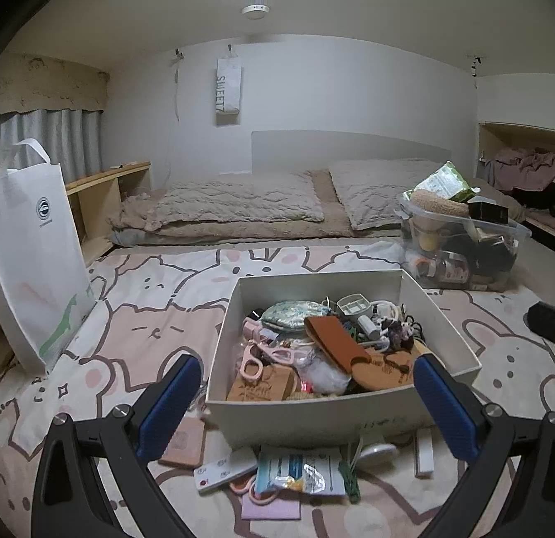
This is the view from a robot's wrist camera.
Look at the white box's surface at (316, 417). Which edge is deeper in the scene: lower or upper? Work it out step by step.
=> Normal (right, down, forward): (-0.02, 0.42, -0.91)
Result: the lower edge
